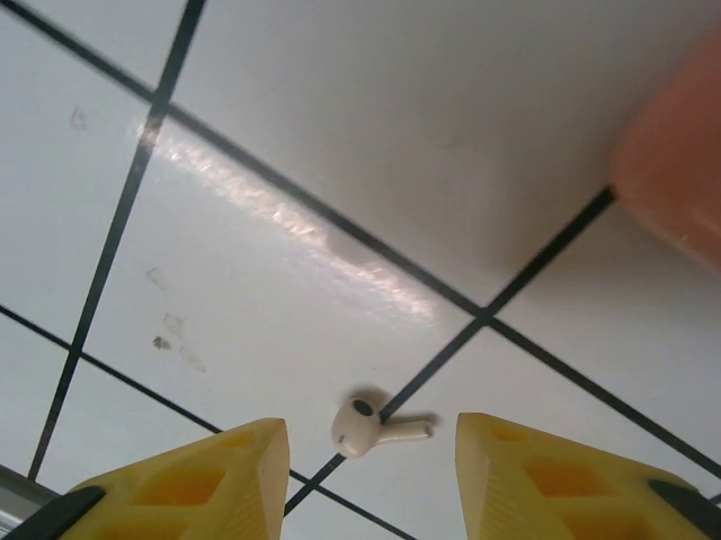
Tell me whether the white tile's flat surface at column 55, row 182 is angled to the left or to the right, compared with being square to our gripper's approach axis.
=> To the left.
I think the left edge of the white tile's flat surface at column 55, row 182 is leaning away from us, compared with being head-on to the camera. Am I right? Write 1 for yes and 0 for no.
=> 1
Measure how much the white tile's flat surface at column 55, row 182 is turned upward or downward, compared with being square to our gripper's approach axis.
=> Downward by 3 deg.
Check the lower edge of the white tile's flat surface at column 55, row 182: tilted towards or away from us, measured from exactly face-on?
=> Away from us.
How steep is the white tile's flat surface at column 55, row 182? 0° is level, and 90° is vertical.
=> 0 deg.
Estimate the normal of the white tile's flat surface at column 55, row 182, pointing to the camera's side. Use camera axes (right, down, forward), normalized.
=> (-0.17, 0.47, -0.86)
